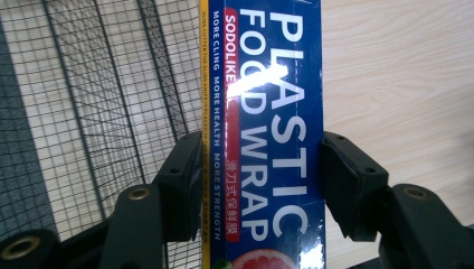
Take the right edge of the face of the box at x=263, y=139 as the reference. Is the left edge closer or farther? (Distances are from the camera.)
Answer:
closer
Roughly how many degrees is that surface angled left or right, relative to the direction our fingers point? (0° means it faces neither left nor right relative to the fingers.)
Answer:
14 degrees right
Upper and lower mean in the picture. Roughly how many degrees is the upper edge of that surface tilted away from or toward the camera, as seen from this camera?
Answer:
4 degrees away
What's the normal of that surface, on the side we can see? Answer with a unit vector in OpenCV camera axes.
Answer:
(0.22, -0.08, -0.97)
